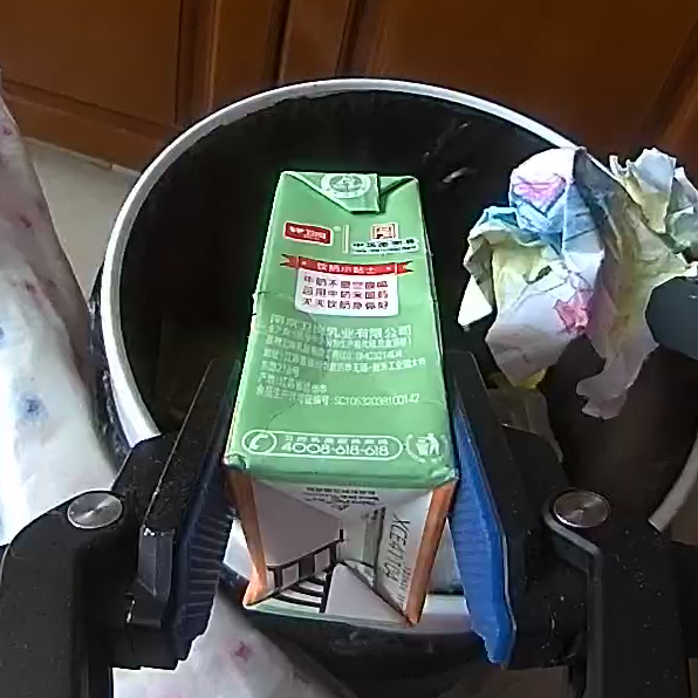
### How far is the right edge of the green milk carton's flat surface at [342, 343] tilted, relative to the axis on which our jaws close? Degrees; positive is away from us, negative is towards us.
0

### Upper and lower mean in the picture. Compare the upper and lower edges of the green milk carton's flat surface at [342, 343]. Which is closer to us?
Lower

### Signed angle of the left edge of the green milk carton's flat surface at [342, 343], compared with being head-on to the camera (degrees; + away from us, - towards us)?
-1

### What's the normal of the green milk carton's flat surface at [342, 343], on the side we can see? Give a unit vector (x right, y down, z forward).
[0.02, -0.71, -0.70]

